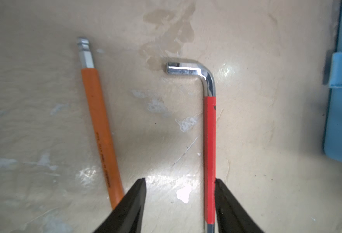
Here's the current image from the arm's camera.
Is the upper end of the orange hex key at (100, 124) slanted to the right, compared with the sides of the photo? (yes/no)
no
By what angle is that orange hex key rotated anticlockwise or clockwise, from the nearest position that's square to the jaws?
10° anticlockwise
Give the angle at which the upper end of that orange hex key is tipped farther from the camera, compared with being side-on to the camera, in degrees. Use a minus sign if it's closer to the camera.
-6
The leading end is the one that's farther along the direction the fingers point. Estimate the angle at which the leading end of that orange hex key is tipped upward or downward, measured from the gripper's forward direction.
70° upward
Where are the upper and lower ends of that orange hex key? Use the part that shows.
(81, 37) and (118, 206)
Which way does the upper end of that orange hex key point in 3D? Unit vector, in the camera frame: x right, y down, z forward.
[-0.17, -0.98, -0.13]
